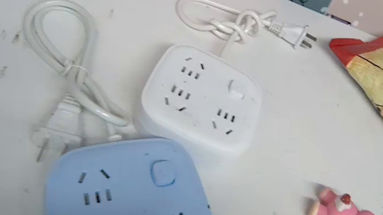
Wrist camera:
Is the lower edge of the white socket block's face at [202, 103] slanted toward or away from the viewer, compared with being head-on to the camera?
Toward.
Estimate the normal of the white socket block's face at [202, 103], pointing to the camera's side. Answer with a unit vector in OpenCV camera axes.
x=0.30, y=-0.60, z=-0.74
